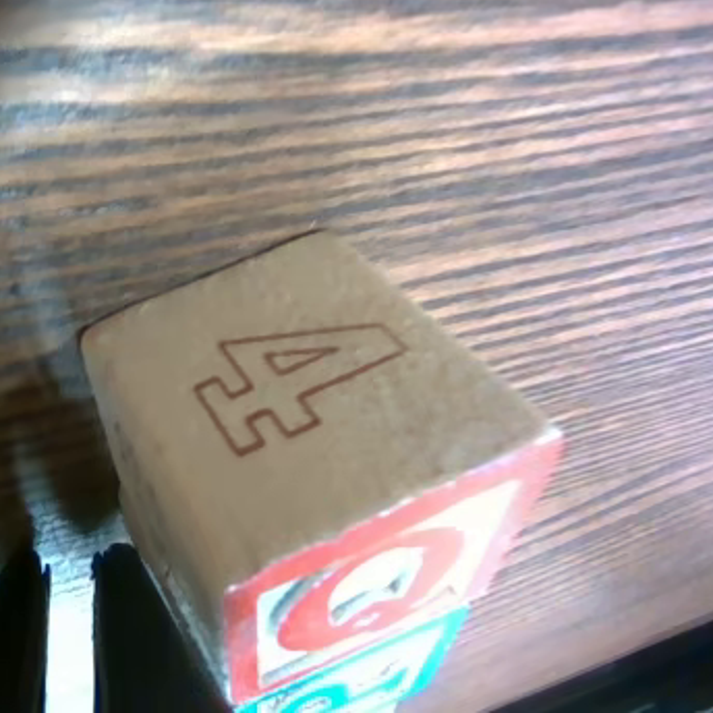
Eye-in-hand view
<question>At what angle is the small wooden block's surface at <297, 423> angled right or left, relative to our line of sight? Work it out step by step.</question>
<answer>Normal (right, down, forward): [0.11, -0.63, -0.77]
Result: 4 degrees right.</answer>
